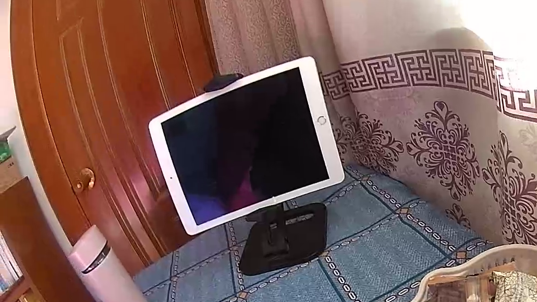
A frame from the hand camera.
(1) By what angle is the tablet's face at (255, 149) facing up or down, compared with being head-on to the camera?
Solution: Down by 8 degrees
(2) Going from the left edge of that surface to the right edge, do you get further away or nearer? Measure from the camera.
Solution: Nearer
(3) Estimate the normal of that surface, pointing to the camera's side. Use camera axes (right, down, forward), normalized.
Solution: (-0.14, 0.14, -0.98)
